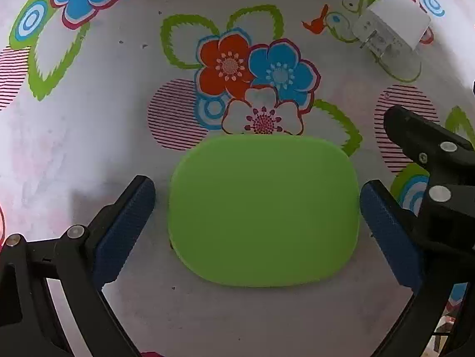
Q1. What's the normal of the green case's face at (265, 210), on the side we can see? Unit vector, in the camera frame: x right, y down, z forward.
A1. (0.02, -0.07, -1.00)

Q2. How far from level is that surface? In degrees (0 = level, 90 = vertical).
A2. 0°

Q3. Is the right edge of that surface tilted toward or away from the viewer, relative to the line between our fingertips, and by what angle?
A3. 4° away

